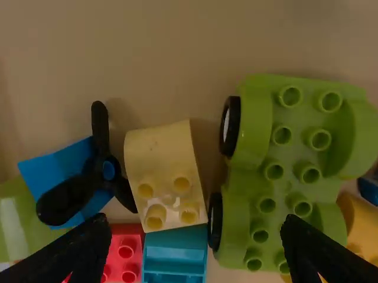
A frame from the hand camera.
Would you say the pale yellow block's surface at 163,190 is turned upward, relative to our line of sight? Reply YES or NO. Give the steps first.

Normal (right, down, forward): (-0.01, 0.19, -0.98)
Result: NO

